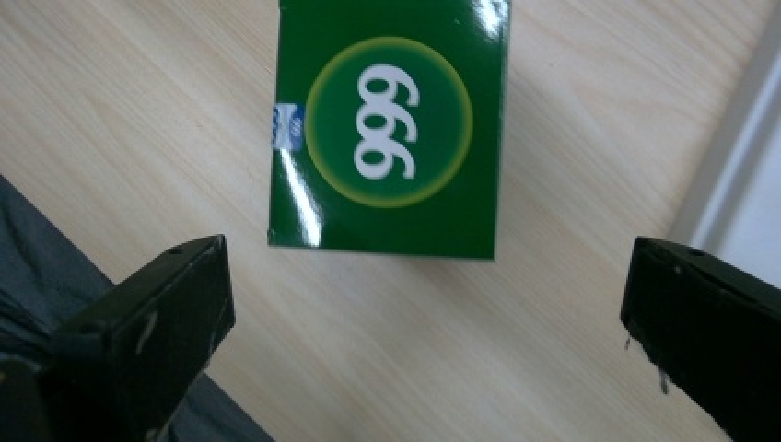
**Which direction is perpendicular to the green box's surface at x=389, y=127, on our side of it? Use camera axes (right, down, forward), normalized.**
(-0.09, 0.04, -0.99)

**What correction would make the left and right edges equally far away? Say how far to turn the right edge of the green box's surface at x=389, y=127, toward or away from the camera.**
turn it 6 degrees away from the camera

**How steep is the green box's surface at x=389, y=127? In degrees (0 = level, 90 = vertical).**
1 degree

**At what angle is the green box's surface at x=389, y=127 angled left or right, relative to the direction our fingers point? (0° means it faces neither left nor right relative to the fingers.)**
6 degrees left

